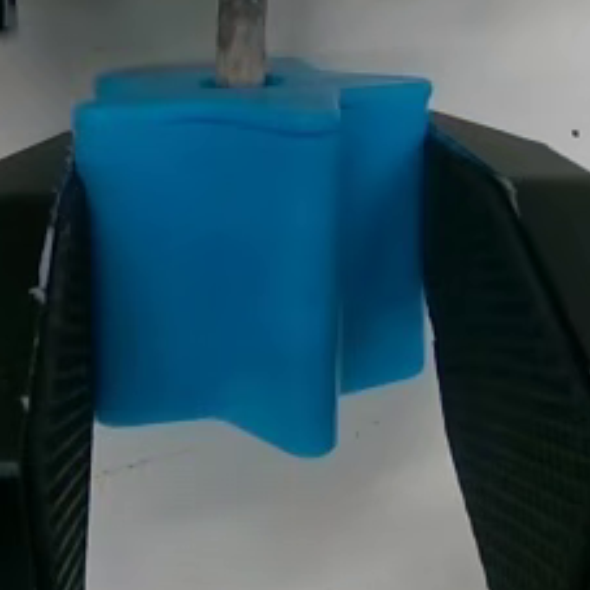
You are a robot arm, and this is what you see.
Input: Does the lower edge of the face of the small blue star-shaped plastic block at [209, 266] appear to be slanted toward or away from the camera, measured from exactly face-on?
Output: Away.
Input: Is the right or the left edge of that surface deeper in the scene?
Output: Left.
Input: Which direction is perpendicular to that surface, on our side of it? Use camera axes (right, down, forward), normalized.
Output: [-0.11, 0.32, -0.94]
